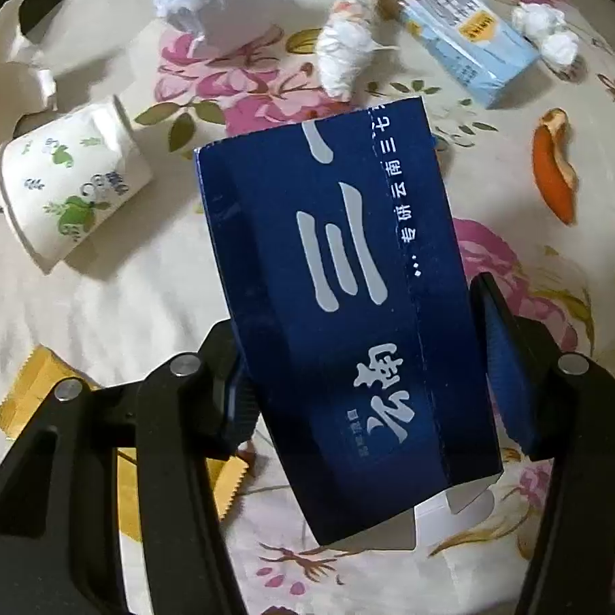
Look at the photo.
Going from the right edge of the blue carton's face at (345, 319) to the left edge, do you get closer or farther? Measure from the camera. closer
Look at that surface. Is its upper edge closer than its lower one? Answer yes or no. yes
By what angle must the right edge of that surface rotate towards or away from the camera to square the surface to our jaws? turn it 15 deg towards the camera
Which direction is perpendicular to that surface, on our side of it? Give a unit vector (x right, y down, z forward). [0.10, 0.17, -0.98]
